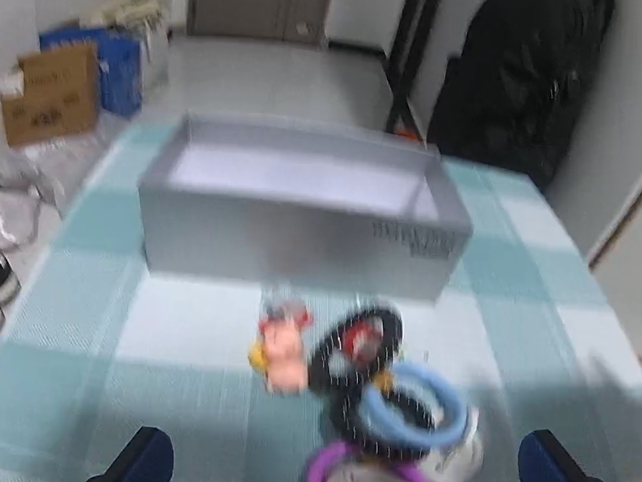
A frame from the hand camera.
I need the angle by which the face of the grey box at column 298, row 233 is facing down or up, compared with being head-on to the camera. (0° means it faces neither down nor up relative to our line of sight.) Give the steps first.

Normal (right, down, forward): [0.00, 0.62, -0.78]
Result: Down by 38 degrees.

